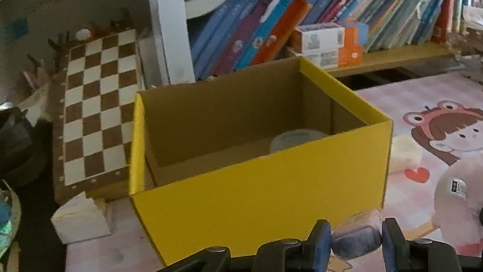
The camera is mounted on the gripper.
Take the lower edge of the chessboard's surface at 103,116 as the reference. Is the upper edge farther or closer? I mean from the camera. farther
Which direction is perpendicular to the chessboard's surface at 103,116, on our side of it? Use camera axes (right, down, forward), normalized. (-0.01, -0.52, -0.86)
